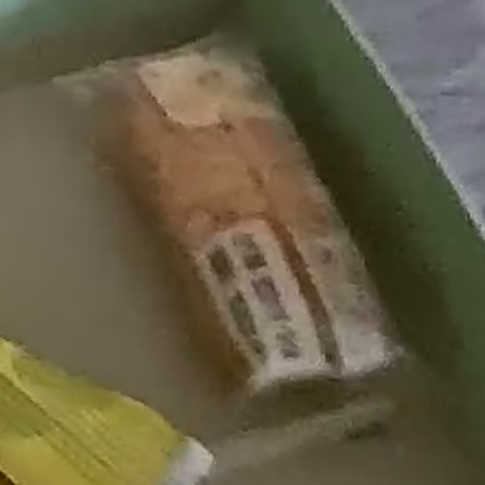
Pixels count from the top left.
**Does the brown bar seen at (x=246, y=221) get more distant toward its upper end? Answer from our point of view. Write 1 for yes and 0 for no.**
1

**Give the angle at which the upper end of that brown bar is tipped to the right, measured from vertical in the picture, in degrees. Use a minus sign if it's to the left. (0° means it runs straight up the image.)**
-29

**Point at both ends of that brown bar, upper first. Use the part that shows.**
(x=146, y=47) and (x=337, y=400)

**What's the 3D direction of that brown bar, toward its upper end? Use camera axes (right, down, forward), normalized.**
(-0.40, -0.72, 0.56)

